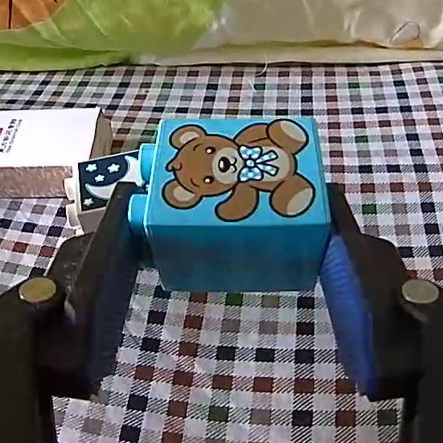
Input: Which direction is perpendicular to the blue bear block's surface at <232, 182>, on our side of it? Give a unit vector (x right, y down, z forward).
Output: (-0.04, -0.56, -0.83)
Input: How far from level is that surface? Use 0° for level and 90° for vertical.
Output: 6°
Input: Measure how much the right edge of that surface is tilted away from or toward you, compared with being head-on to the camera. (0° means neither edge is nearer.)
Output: 2° toward
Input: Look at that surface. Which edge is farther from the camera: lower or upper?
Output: upper
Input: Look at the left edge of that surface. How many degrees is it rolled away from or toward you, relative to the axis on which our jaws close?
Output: 2° away
